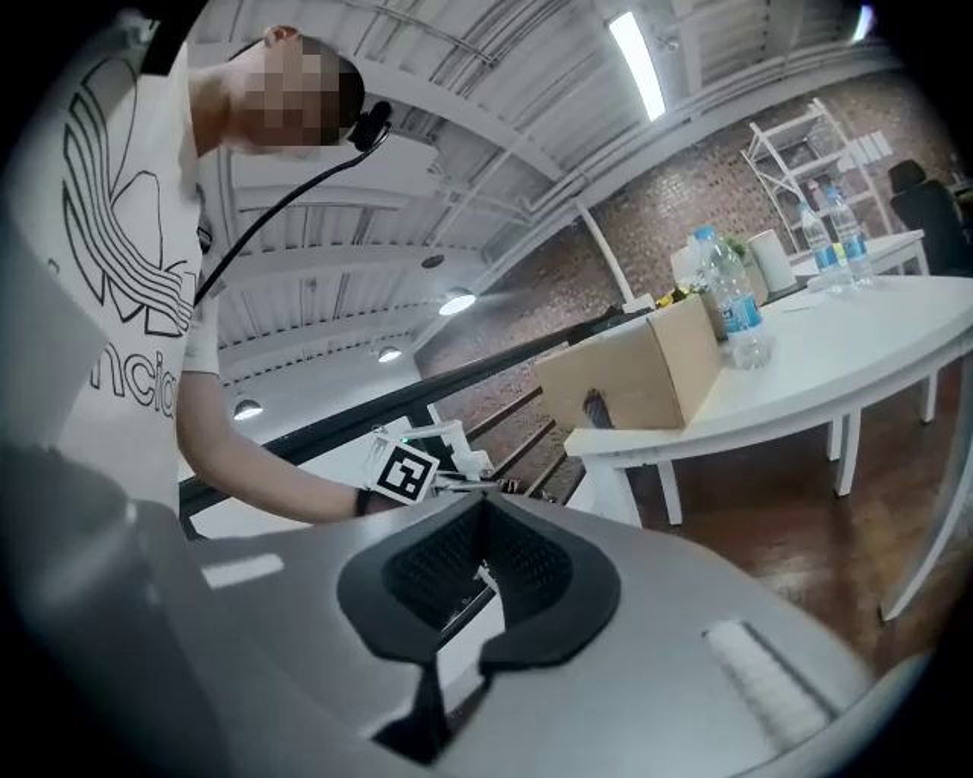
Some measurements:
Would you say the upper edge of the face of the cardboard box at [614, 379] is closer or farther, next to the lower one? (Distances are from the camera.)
closer

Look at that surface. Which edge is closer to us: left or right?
right

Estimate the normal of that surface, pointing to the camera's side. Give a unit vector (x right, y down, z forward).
x=-0.84, y=0.43, z=-0.32

